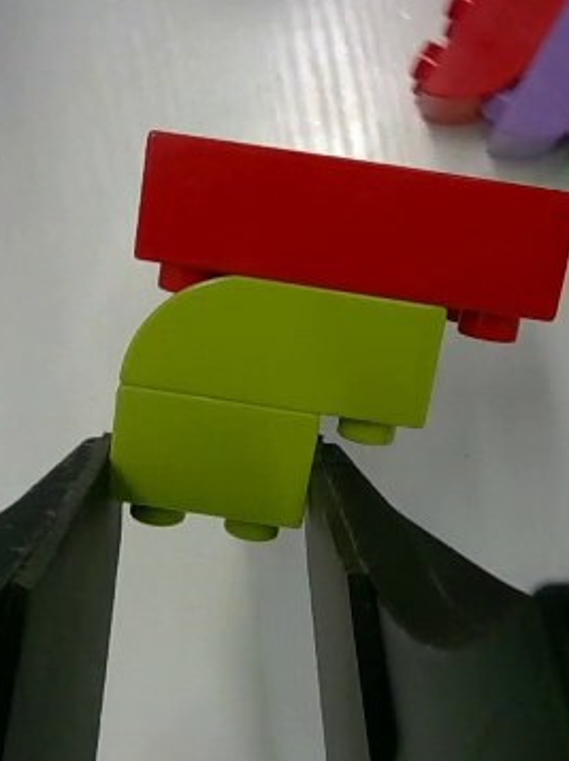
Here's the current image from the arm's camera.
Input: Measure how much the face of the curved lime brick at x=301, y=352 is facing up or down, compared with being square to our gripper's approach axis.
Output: up by 38°
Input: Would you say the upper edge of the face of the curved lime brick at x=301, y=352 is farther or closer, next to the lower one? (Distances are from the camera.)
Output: closer
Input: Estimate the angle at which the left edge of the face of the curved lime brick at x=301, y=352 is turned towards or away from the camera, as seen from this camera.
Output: 0°
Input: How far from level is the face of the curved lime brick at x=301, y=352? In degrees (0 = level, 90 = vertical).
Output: 10°
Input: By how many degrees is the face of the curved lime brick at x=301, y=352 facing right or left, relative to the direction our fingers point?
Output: left by 5°
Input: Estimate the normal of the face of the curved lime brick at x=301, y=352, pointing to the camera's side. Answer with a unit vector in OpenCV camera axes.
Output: x=-0.03, y=0.22, z=-0.97
